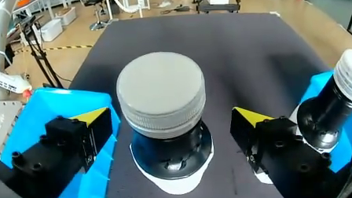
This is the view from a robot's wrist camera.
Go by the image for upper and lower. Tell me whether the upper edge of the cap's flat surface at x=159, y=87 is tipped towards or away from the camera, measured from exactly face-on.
away
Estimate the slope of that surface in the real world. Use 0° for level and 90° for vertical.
7 degrees
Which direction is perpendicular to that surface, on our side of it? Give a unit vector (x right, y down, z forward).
[-0.05, -0.52, -0.85]
